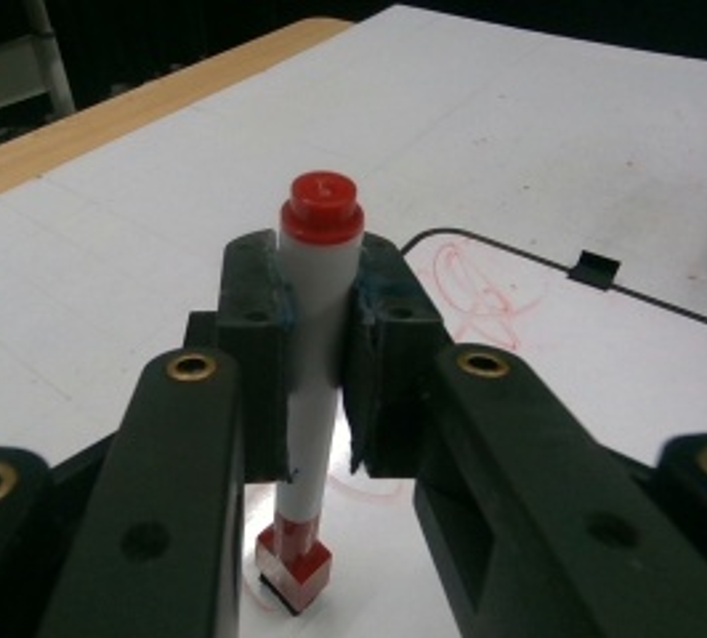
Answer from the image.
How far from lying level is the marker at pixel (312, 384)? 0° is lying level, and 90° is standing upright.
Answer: 77°
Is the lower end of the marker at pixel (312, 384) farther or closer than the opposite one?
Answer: Farther
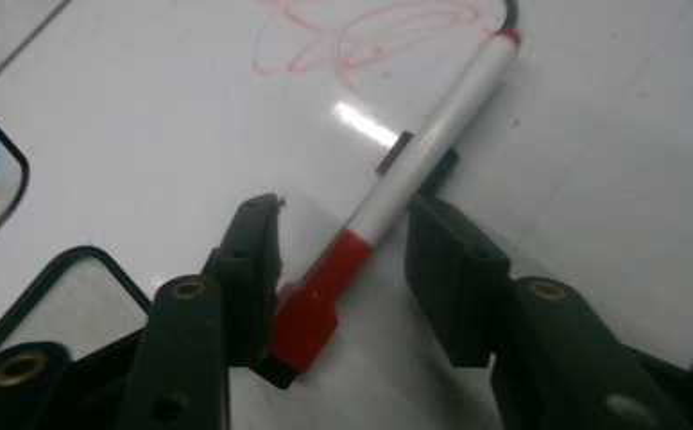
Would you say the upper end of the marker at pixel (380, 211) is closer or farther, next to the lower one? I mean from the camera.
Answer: Farther
